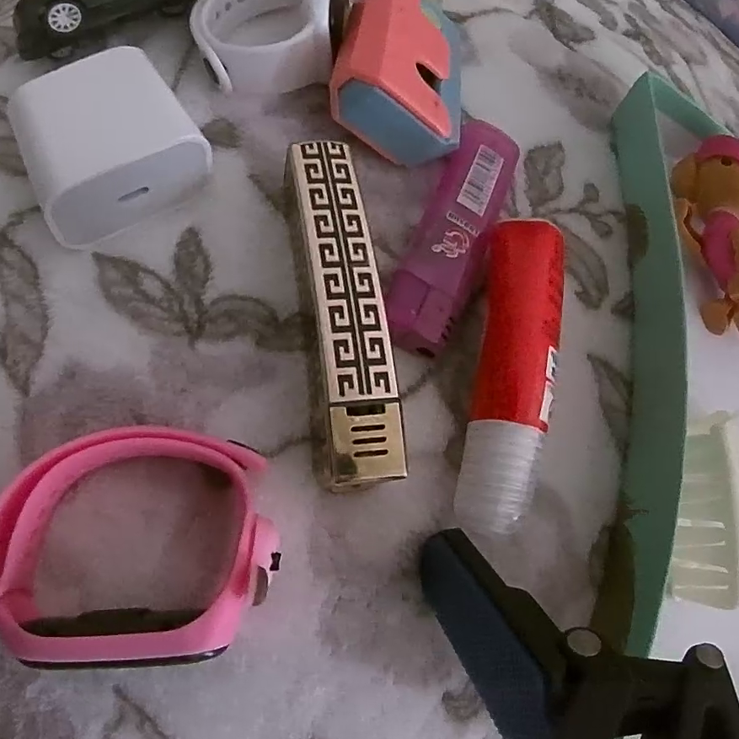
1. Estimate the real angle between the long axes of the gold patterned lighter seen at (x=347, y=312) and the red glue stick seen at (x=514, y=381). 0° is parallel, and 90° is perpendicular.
18°
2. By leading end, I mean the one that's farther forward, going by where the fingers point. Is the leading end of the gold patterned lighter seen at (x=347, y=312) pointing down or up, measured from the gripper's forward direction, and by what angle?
62° up
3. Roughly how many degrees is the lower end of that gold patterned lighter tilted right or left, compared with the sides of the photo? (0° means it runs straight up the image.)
9° right
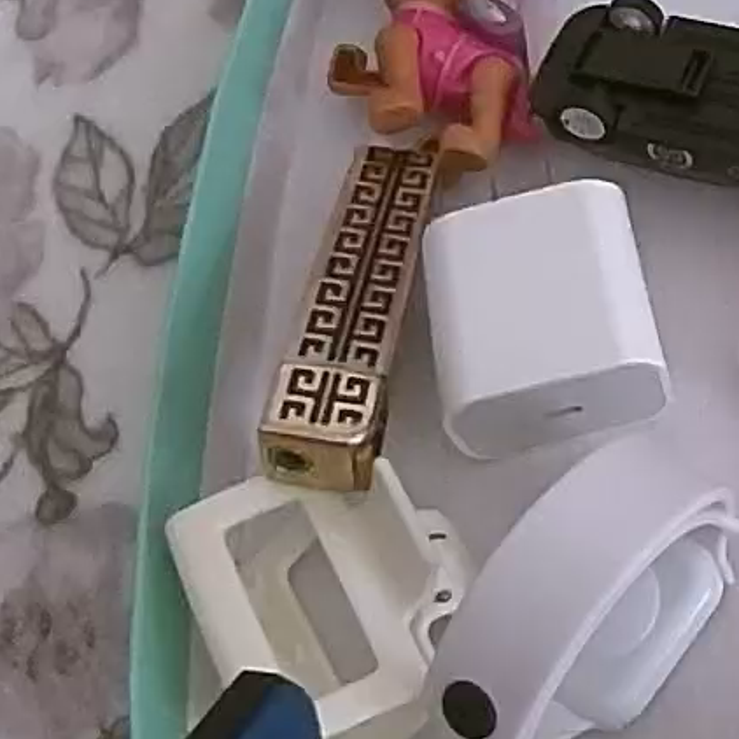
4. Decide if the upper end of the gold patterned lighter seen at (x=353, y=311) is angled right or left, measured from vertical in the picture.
right
